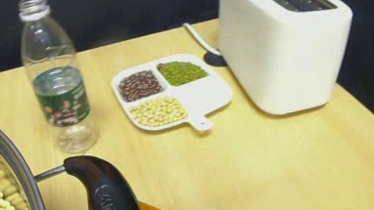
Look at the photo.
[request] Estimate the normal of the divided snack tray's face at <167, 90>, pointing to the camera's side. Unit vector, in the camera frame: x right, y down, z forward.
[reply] [-0.02, -0.73, -0.68]
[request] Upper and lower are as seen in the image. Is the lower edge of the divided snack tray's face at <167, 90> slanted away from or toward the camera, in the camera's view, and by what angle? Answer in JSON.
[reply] {"direction": "toward", "degrees": 50}
